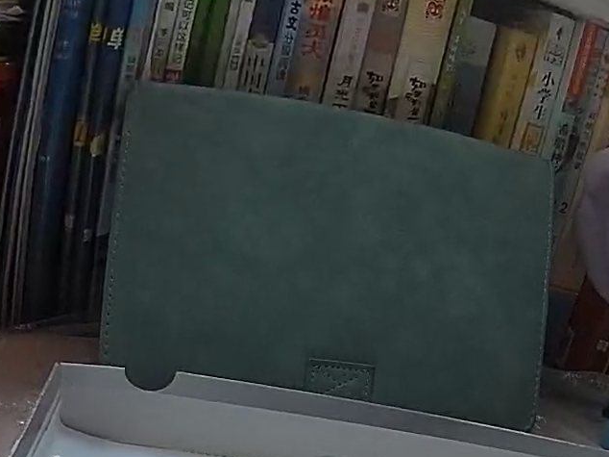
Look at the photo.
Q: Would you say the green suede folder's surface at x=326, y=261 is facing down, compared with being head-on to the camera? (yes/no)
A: No
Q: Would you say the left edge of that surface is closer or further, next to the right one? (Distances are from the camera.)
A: Closer
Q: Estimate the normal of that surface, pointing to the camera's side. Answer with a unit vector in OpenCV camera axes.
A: [0.25, -0.19, -0.95]
